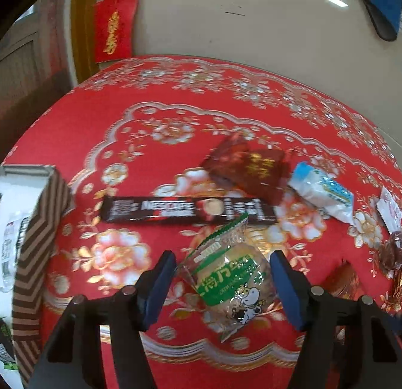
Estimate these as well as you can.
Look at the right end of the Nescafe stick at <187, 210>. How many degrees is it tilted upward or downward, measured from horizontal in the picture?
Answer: 0°
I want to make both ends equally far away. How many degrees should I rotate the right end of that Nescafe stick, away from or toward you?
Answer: turn it 3° toward me
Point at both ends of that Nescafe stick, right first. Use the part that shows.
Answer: <277, 210> and <99, 209>
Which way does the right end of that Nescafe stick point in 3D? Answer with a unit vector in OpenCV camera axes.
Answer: [0.99, 0.02, 0.11]
